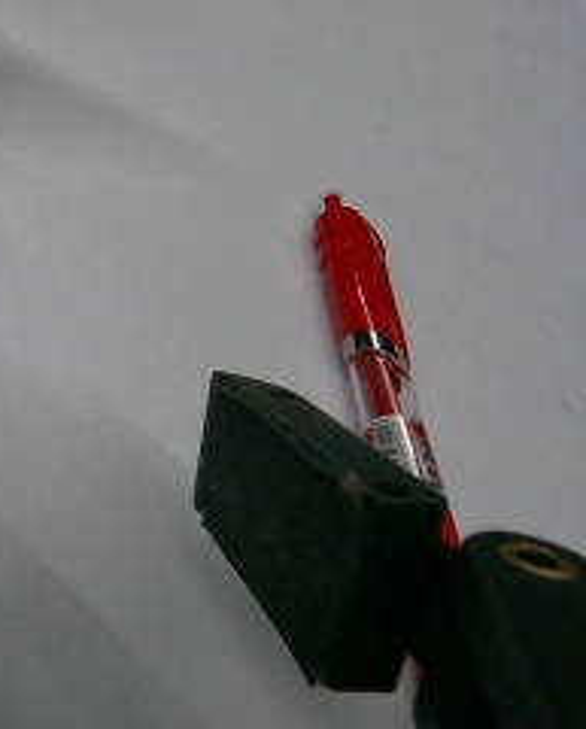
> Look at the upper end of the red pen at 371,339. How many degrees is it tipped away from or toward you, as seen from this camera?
39° away.
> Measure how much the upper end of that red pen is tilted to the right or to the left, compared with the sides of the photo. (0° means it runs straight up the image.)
15° left.
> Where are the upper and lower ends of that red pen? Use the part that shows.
332,194 and 410,491
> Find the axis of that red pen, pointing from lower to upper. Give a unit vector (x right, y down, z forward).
x=-0.12, y=-0.80, z=0.59
